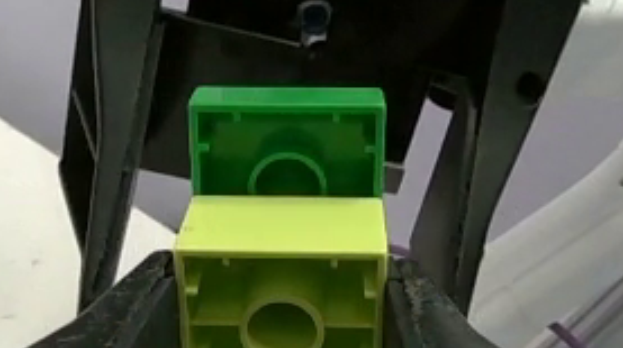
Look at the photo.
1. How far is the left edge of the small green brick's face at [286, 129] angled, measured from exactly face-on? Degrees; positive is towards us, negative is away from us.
-4
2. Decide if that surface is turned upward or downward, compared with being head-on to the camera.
down
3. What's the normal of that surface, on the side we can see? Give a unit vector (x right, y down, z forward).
(-0.05, 0.44, -0.90)
